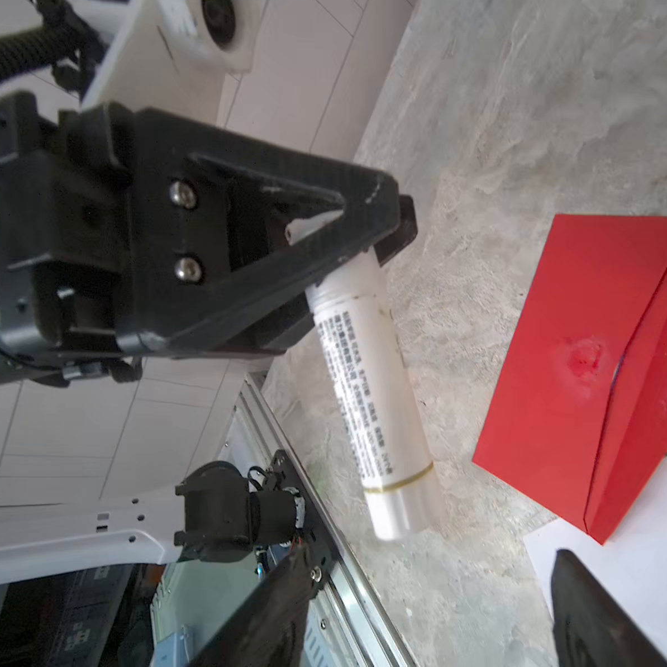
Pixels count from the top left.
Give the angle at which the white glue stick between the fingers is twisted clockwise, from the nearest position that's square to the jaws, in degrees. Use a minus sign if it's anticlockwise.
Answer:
-18
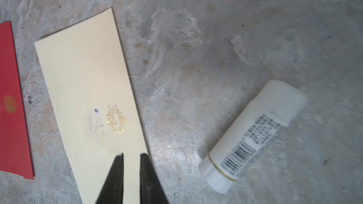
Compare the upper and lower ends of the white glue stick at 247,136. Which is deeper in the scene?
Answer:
The lower end.
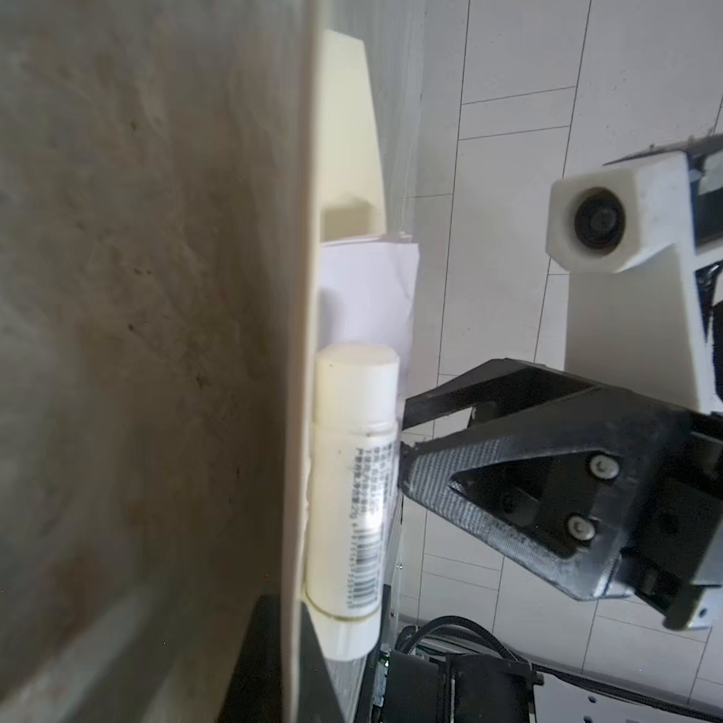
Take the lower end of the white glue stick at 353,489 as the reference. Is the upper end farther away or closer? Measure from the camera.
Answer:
Closer.
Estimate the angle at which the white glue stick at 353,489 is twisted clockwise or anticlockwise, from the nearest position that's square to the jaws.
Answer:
5° clockwise.
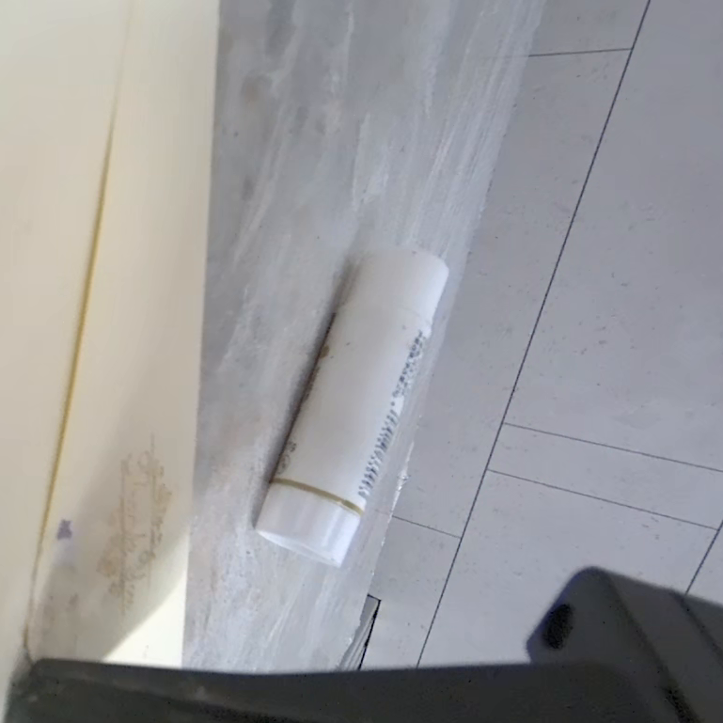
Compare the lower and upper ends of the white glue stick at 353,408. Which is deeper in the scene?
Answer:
The upper end.
